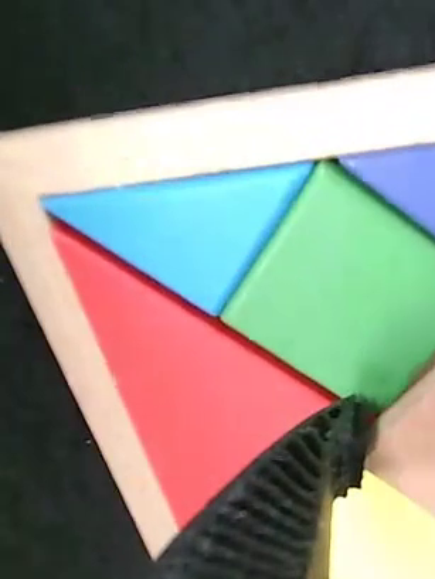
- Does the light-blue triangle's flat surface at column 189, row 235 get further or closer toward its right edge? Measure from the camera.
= closer
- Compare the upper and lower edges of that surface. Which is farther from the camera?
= lower
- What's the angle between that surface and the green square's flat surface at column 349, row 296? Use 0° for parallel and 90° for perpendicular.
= 1°
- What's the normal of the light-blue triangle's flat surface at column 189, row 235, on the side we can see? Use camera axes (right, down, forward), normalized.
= (-0.31, 0.41, -0.86)
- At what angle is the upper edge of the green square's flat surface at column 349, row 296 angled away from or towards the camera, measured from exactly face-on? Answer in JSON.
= {"direction": "towards", "degrees": 25}
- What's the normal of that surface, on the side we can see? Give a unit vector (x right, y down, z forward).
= (-0.33, 0.40, -0.85)
